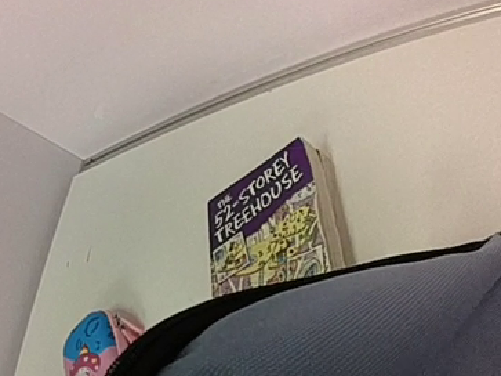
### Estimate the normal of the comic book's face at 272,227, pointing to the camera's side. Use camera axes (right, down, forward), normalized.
[-0.66, -0.43, -0.61]

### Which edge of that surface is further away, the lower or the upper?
upper

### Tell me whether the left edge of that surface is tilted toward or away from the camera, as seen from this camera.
away

